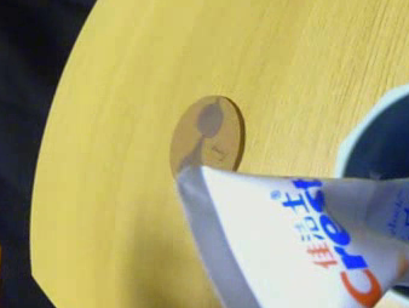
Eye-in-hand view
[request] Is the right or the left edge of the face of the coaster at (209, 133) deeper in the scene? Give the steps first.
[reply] Normal (right, down, forward): [-0.73, -0.17, -0.66]
Result: the left edge
